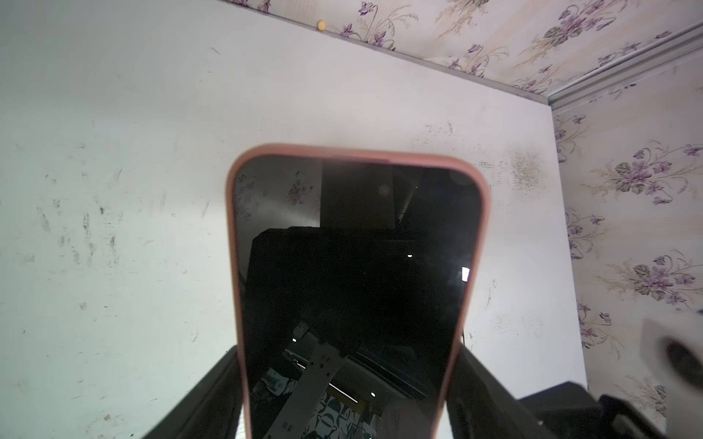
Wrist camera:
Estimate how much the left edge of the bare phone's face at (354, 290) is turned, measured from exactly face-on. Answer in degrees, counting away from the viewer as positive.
-2

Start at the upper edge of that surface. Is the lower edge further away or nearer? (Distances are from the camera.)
Further away

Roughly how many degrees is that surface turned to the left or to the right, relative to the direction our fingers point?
0 deg

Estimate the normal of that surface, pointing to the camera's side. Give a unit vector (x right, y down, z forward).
x=0.02, y=0.31, z=-0.95

